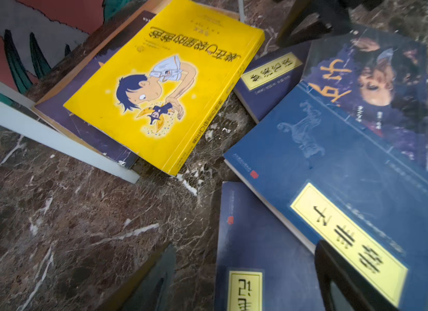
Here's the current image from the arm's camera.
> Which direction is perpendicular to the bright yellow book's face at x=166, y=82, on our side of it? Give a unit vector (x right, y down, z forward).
x=-0.16, y=-0.34, z=-0.93
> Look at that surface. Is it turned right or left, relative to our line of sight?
left
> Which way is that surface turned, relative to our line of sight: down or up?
up
